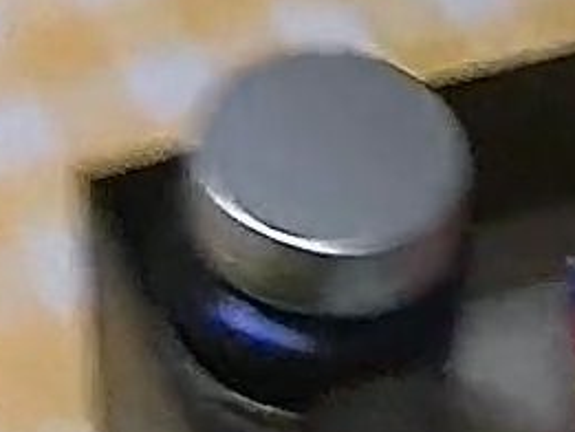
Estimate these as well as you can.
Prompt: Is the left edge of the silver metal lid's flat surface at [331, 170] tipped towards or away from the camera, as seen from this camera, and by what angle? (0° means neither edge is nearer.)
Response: towards the camera by 9°

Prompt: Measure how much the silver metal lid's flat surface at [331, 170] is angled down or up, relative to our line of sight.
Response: up by 39°

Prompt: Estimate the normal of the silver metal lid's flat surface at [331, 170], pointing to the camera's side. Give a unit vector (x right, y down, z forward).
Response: [0.10, -0.60, -0.79]

